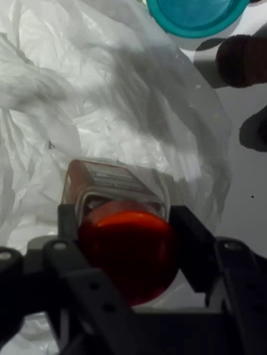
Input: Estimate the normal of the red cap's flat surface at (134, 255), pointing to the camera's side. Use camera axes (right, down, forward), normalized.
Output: [0.27, 0.15, -0.95]
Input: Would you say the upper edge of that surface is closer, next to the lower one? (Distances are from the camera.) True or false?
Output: True.
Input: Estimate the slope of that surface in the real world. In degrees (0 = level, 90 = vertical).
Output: 14 deg.
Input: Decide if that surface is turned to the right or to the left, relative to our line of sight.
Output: To the right.
